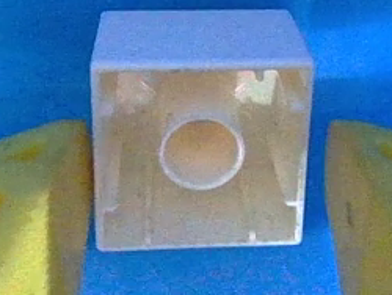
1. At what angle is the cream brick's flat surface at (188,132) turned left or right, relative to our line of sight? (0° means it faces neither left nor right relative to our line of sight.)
1° right
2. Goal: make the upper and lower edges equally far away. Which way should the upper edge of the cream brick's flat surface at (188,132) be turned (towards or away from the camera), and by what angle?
Turn it 33° away from the camera
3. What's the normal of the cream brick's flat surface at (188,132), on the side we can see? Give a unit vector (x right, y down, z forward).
[0.03, 0.57, -0.82]
